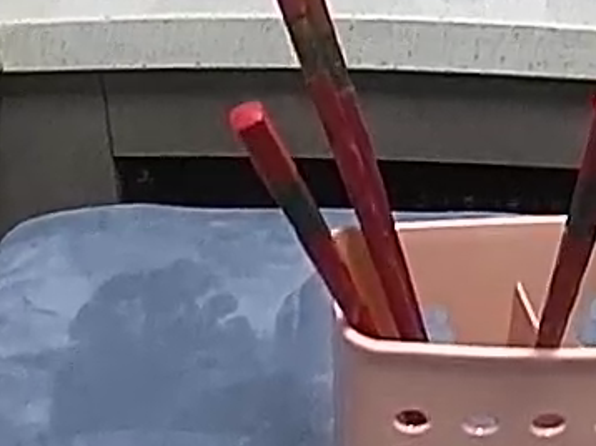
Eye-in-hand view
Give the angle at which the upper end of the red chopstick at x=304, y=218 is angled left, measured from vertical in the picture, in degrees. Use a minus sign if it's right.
29

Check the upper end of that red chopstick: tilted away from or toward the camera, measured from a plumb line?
Toward the camera

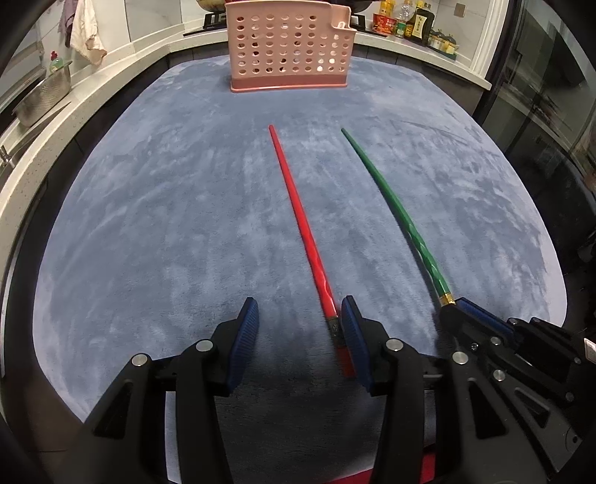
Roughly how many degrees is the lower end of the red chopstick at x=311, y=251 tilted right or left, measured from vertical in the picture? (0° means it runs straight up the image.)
17° right

